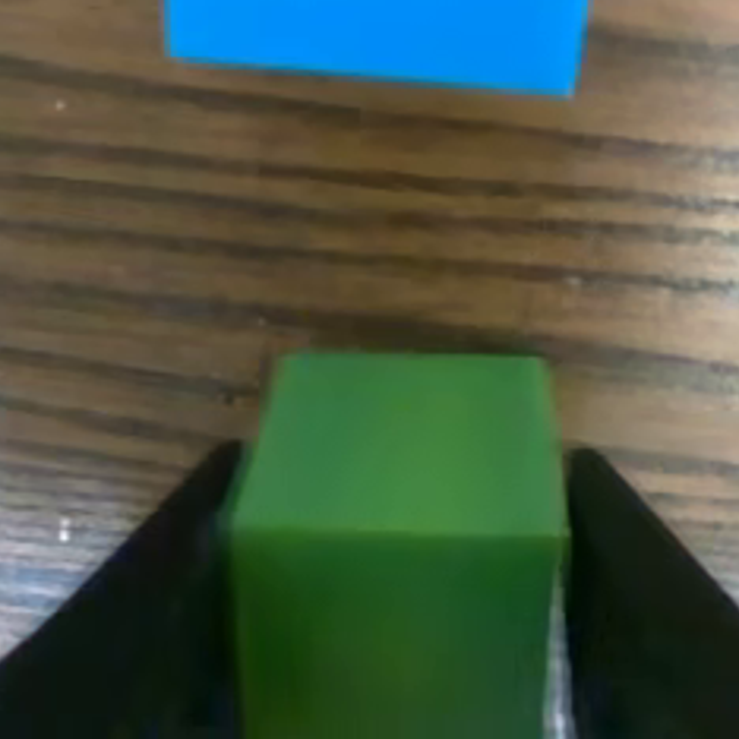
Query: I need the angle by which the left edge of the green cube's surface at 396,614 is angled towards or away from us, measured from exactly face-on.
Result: away from us by 4°
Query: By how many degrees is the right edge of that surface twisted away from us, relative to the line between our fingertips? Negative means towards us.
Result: -2
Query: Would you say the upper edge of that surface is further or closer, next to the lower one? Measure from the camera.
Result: closer
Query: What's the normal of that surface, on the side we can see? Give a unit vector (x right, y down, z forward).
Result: x=-0.07, y=0.48, z=-0.87
